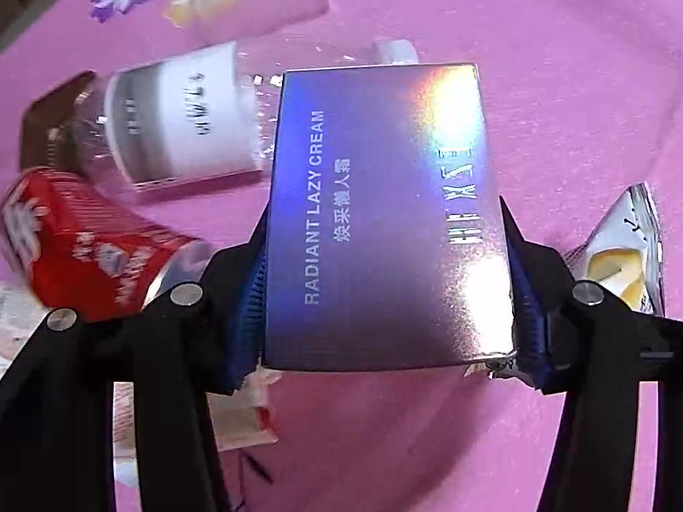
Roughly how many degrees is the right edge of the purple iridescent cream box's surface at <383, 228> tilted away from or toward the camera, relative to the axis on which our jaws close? 0°.
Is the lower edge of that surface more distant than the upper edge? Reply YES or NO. NO
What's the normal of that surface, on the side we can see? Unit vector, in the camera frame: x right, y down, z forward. [-0.07, -0.27, -0.96]
